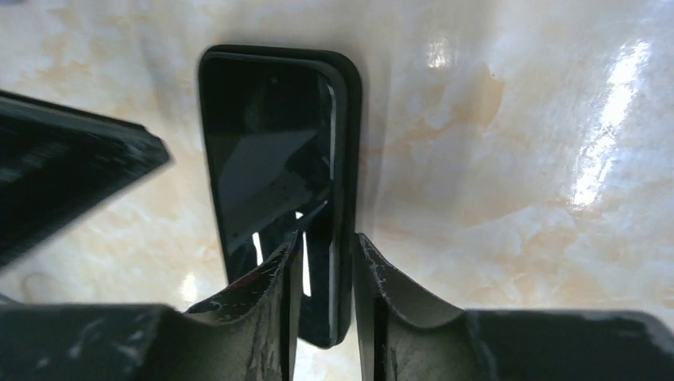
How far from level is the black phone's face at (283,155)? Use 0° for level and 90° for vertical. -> 2°
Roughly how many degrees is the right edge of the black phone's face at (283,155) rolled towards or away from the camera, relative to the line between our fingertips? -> towards the camera by 26°
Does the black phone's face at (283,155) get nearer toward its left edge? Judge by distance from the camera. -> nope
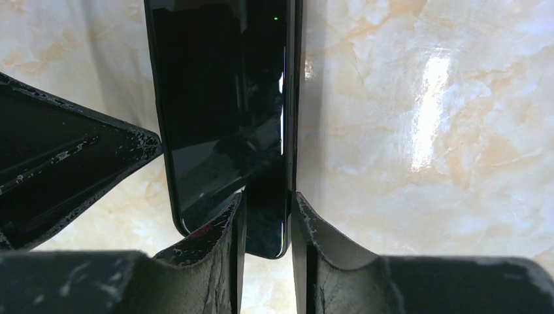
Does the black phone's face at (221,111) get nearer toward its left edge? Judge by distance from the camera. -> nope
